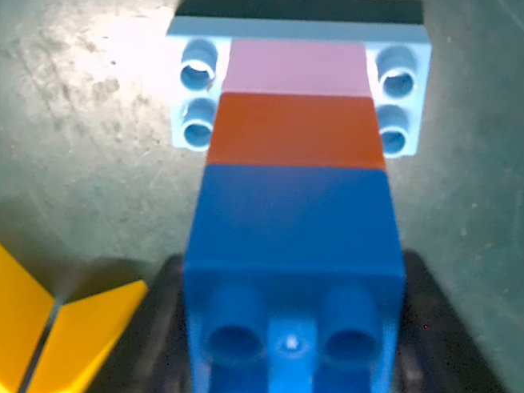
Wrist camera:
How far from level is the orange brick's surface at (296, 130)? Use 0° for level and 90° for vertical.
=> 90°
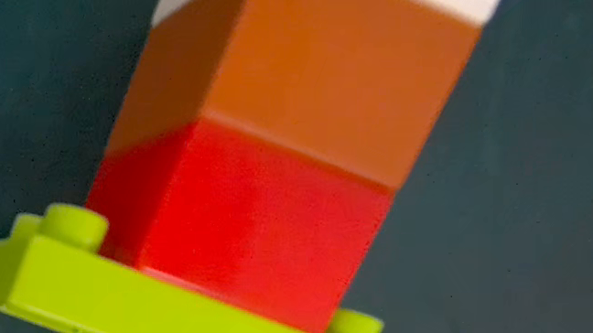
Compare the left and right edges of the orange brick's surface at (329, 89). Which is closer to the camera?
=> The left edge
